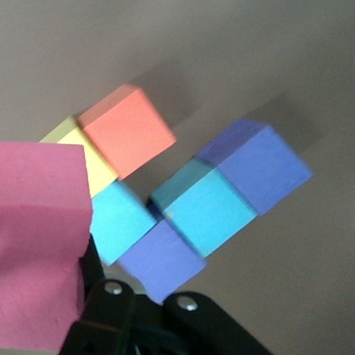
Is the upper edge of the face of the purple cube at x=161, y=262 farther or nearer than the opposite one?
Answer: Nearer
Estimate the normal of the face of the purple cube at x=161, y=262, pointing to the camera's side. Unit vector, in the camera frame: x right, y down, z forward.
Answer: x=0.27, y=0.28, z=-0.92
